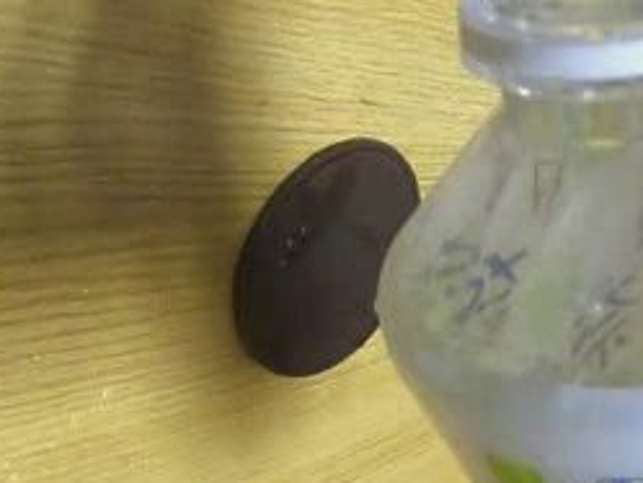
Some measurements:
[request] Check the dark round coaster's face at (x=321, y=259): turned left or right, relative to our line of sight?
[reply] Right.
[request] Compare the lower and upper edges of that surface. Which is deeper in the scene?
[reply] The lower edge.
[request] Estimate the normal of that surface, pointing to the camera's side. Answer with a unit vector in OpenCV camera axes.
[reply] x=0.76, y=0.32, z=-0.56
